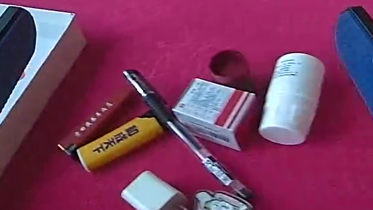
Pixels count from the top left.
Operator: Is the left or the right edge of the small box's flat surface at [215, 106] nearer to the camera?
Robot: The right edge.
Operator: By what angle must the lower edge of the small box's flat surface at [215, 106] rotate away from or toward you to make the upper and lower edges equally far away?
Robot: Turn it away from me by 34 degrees.
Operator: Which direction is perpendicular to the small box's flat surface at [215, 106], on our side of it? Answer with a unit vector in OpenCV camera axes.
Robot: (-0.28, -0.55, -0.79)
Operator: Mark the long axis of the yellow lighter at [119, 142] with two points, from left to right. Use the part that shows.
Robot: [80, 163] and [156, 120]
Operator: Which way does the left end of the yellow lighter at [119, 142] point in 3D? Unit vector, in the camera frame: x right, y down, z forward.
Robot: (-0.81, 0.58, -0.13)
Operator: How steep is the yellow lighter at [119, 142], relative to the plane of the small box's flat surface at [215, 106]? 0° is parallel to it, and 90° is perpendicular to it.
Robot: 0 degrees.
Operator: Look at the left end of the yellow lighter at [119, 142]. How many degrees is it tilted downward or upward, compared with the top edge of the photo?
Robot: Downward by 30 degrees.
